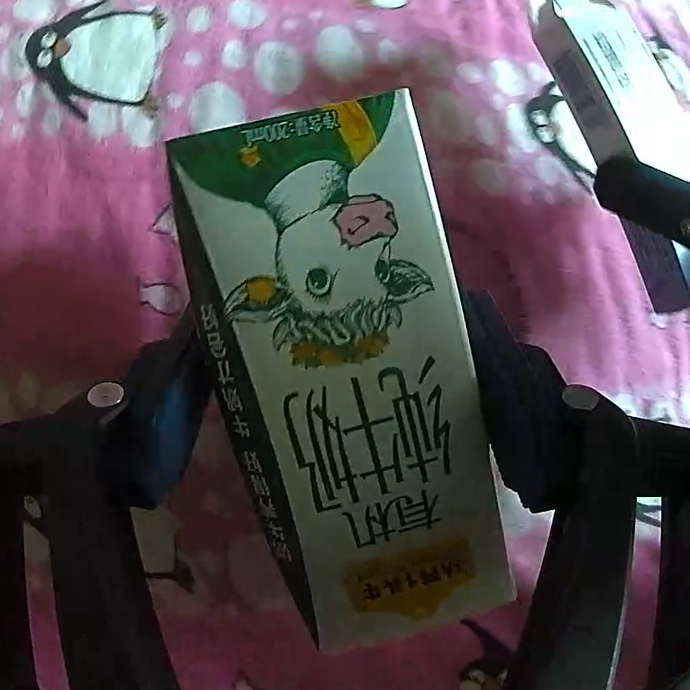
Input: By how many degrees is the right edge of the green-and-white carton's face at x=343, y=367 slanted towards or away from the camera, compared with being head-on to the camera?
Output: away by 6°
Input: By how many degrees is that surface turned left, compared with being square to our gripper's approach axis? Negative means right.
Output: -5
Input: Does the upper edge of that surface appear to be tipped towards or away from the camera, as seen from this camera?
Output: towards
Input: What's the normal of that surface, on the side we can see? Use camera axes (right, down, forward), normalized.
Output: (0.10, 0.18, -0.98)
